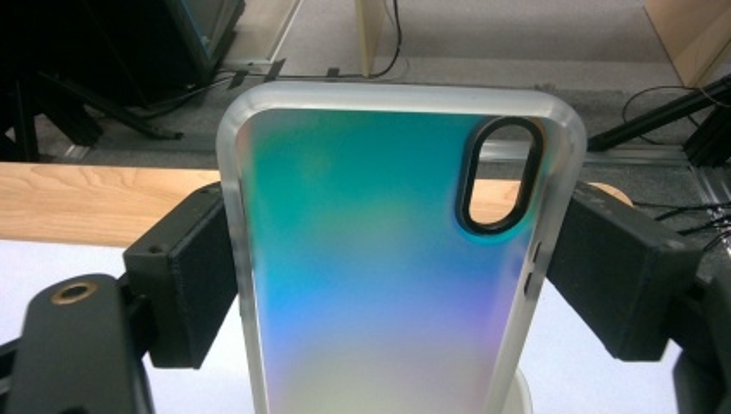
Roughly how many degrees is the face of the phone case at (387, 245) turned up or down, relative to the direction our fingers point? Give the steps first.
Normal (right, down, forward): [0.01, 0.43, -0.90]
Fingers: [-0.01, -0.31, 0.95]
Result: 7 degrees down.

